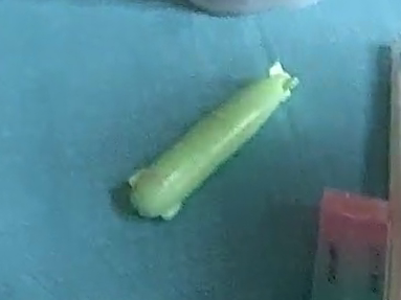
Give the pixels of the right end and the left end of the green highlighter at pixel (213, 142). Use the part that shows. (291, 72) and (135, 212)
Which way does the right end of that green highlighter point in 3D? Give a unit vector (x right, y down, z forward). (0.66, -0.59, 0.46)
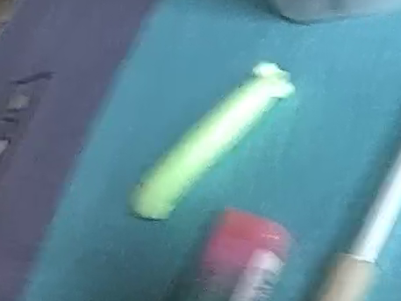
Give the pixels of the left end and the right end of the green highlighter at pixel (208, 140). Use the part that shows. (137, 214) and (284, 70)
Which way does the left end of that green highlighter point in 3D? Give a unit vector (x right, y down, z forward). (-0.72, 0.69, 0.00)
